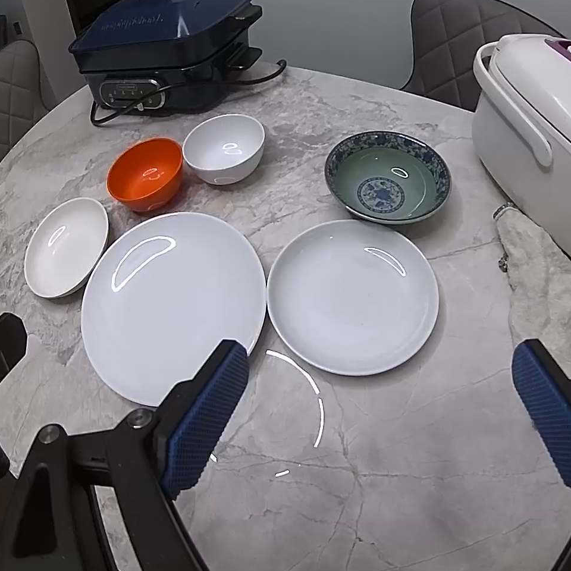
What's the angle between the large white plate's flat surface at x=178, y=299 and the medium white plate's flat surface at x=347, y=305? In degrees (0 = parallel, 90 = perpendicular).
1°.
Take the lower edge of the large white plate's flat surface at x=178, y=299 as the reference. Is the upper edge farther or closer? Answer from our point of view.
Farther.
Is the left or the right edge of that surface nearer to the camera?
Right.
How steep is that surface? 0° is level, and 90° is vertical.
1°.
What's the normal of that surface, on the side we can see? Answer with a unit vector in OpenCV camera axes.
(-0.10, -0.46, -0.88)
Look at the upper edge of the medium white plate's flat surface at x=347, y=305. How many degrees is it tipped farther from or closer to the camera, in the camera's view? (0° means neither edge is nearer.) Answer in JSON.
{"direction": "farther", "degrees": 24}
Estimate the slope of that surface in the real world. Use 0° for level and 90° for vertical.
0°.
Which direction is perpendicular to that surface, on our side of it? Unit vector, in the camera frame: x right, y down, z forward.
(-0.10, -0.45, -0.89)
